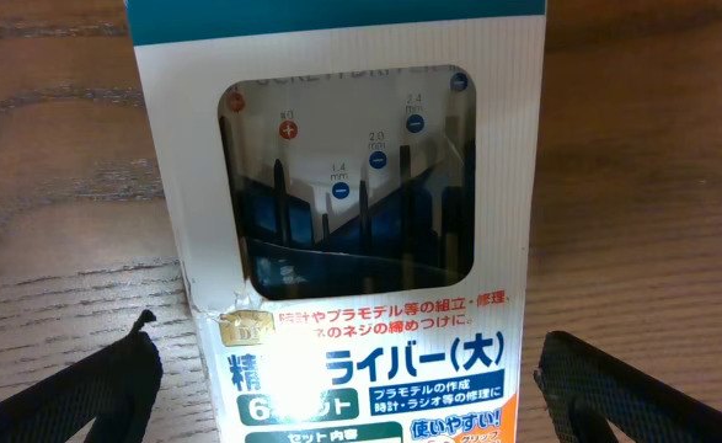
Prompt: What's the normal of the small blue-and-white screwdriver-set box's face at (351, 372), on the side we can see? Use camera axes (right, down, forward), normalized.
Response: [0.08, 0.28, -0.96]

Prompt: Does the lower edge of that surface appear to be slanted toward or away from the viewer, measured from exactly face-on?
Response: Away

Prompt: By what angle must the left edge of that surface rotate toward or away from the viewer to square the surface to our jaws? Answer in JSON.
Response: {"turn": "away", "degrees": 3}

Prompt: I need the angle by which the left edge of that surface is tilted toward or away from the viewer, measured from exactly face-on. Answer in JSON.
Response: {"direction": "toward", "degrees": 4}

